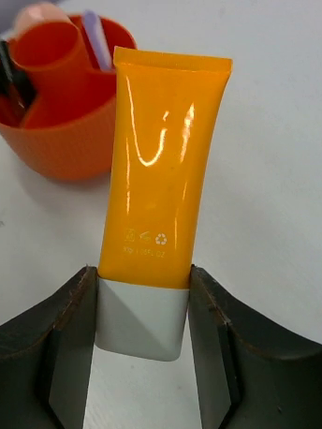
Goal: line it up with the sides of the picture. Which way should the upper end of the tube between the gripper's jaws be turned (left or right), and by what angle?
turn it left by 7 degrees
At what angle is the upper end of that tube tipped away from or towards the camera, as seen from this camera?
away from the camera by 7 degrees
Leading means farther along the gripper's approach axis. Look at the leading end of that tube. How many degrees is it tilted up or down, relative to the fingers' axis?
up by 38 degrees
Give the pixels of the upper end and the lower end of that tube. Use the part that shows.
(171, 52) and (135, 356)
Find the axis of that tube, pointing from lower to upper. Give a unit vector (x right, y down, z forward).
x=0.11, y=-0.99, z=0.09
